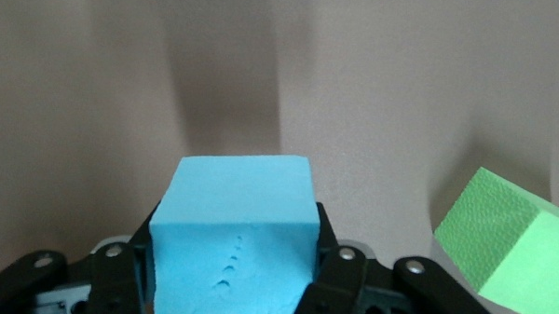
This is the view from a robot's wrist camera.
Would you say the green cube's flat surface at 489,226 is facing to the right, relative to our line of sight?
No.
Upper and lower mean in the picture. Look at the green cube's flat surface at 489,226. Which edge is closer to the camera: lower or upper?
Lower.
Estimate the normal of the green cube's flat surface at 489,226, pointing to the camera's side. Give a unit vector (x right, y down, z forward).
x=-0.87, y=-0.45, z=-0.18
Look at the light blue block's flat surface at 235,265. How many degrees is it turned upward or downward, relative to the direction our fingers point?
Down by 6°.
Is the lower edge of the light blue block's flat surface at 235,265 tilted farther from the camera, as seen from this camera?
Yes.
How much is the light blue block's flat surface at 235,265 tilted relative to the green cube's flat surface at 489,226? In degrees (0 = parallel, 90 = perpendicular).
88°.
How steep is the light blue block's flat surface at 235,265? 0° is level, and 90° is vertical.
3°.
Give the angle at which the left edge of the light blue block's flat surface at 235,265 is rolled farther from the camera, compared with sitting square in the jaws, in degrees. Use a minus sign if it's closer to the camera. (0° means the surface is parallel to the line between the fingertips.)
0
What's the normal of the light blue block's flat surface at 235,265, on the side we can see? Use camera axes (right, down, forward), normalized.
x=0.04, y=0.36, z=-0.93
